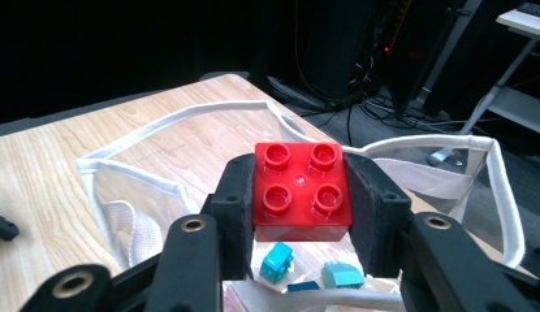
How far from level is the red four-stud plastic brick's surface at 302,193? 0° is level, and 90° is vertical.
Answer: 16 degrees
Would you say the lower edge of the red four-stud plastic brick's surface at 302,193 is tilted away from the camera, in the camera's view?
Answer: no
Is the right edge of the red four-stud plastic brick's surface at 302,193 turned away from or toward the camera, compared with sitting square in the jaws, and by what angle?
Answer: 0 degrees
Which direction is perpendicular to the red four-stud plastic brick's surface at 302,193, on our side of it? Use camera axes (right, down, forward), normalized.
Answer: x=-0.01, y=-0.55, z=-0.84
